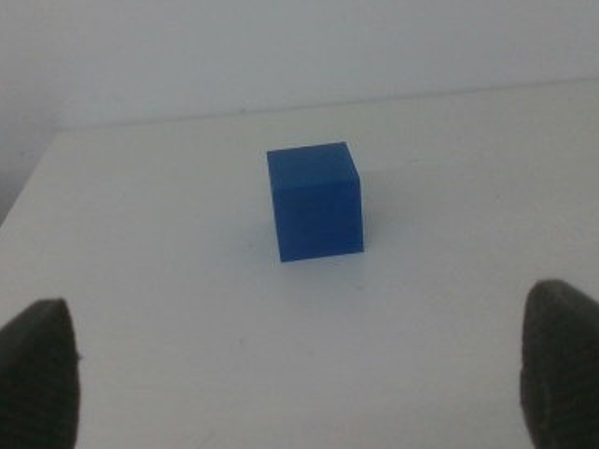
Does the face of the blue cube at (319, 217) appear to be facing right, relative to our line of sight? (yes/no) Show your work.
Normal (right, down, forward): x=0.13, y=0.65, z=-0.75
Result: yes
